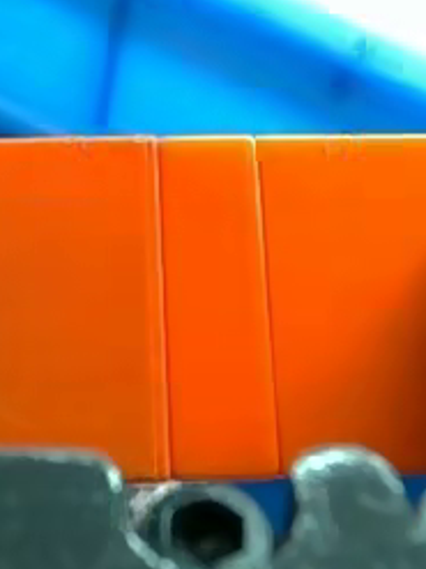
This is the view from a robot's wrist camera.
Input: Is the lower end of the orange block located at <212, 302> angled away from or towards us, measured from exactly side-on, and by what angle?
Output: 13° towards
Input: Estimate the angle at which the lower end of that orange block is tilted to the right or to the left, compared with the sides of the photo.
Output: 6° right
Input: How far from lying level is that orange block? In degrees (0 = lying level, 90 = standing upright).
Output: 6°
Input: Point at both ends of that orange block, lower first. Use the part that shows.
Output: <228, 475> and <195, 136>
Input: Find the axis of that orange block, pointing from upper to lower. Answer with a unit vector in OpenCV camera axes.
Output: (0.09, 0.97, -0.24)
